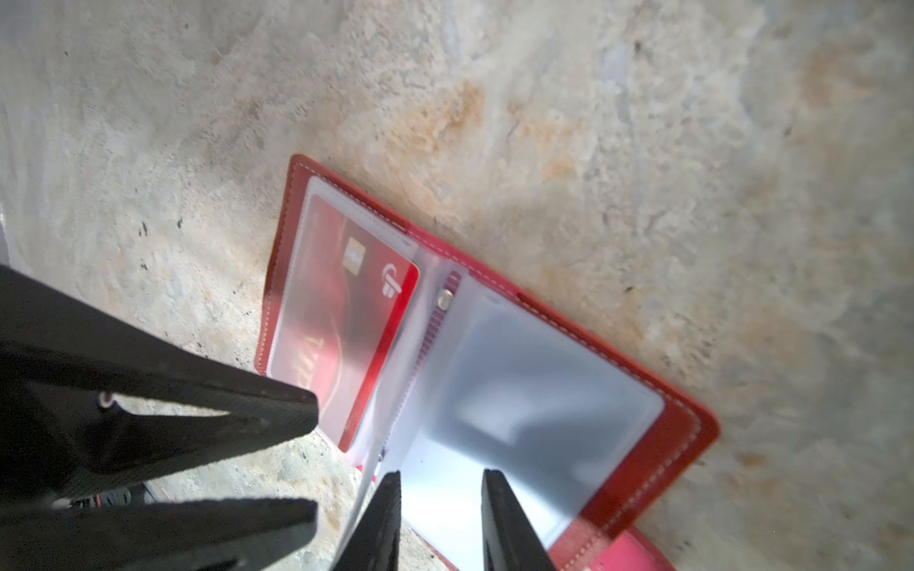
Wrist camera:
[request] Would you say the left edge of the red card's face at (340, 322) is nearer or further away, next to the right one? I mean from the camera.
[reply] Further away
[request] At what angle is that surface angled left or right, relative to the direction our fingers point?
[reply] Left by 31 deg
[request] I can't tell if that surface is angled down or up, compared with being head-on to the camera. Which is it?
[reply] Down
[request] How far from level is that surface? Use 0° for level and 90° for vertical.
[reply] 1 deg
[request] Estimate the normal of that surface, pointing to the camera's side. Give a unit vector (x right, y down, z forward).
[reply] (-0.45, 0.12, -0.89)
